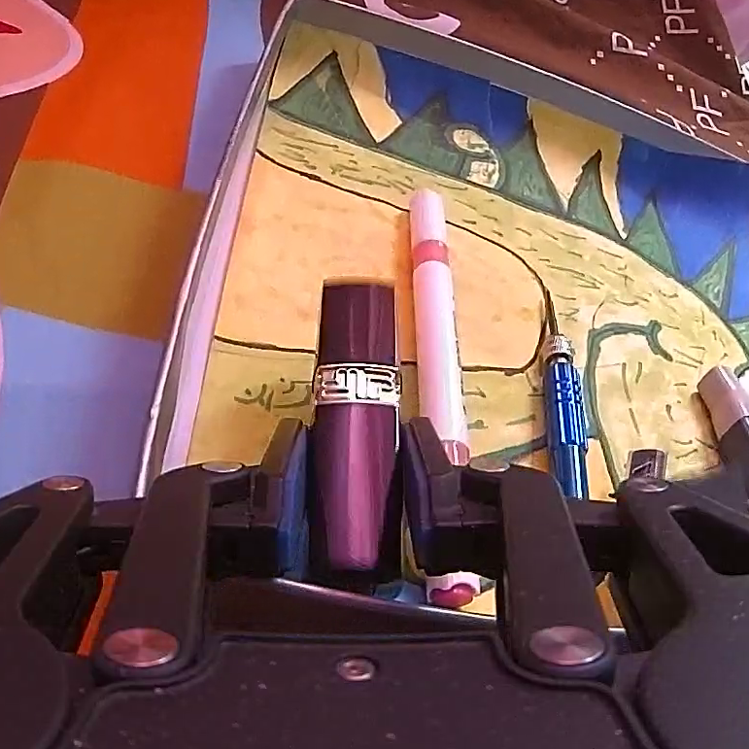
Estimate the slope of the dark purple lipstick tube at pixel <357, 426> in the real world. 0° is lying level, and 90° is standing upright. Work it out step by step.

Ends: lower <348, 571>; upper <365, 282>
Axis, upper to lower (right, down, forward): [-0.04, 0.86, -0.51]
Up: [0.35, -0.56, -0.75]
Result: 7 degrees

